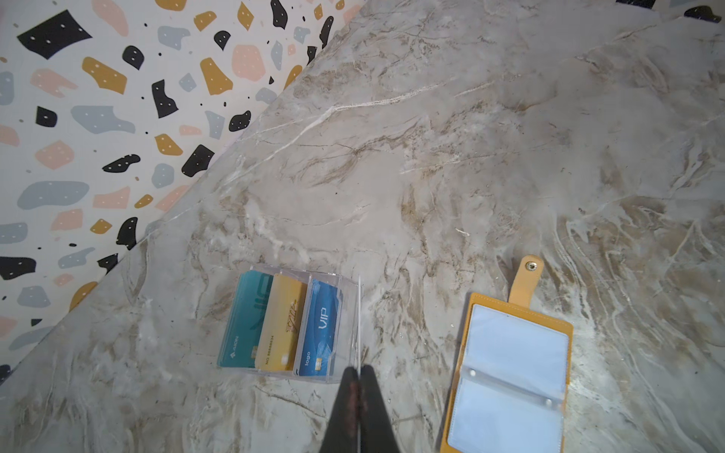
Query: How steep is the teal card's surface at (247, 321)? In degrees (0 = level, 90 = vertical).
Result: 44 degrees
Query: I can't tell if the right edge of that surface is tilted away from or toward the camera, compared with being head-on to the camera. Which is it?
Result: Away from the camera
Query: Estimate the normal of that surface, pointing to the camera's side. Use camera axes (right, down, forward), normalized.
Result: (0.60, -0.26, -0.76)
